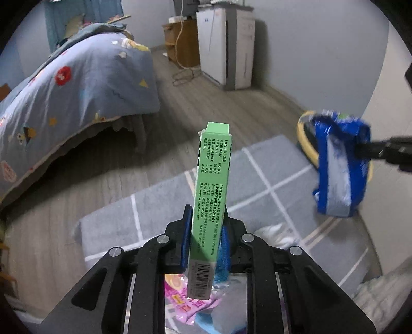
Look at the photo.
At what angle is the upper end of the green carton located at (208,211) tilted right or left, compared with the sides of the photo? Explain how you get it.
Ends: upper (217,122); lower (198,298)
Result: 6 degrees right
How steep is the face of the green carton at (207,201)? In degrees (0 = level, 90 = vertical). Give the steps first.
Normal (right, down, forward): [-0.03, 0.01, -1.00]
Up: [-0.05, -0.59, -0.81]
Result: 36 degrees
